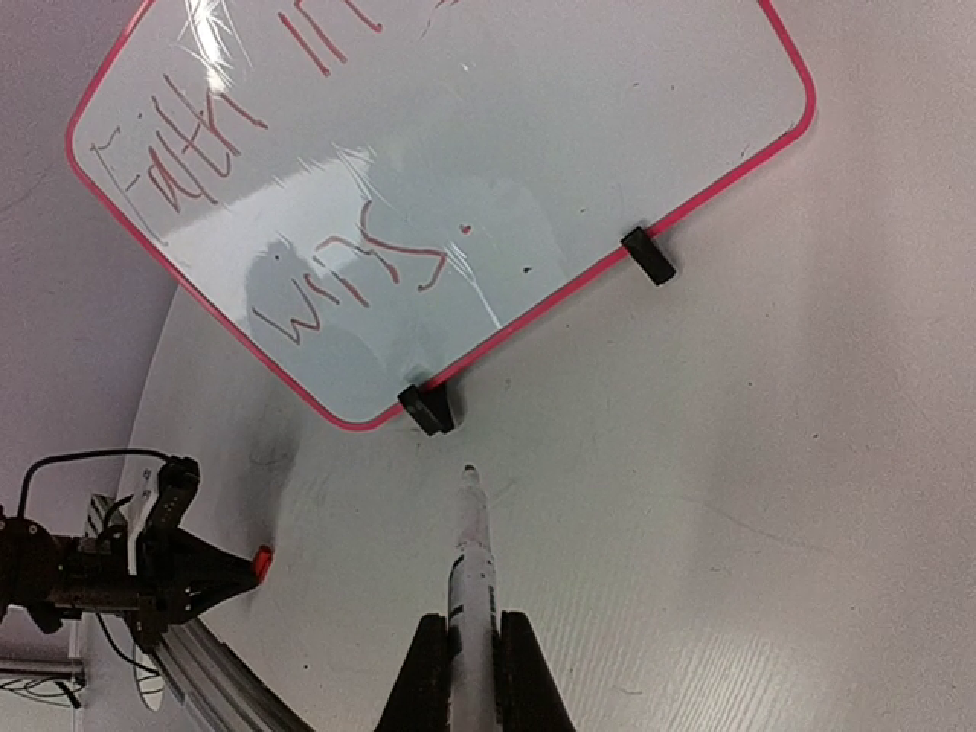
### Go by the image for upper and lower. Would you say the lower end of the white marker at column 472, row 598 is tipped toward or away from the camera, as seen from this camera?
toward the camera

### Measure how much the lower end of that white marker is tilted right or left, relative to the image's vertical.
1 degree left

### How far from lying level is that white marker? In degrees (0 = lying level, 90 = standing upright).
42 degrees

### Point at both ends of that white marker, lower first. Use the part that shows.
column 471, row 731 and column 474, row 465

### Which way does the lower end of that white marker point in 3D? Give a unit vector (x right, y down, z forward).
(0.02, 0.28, -0.96)

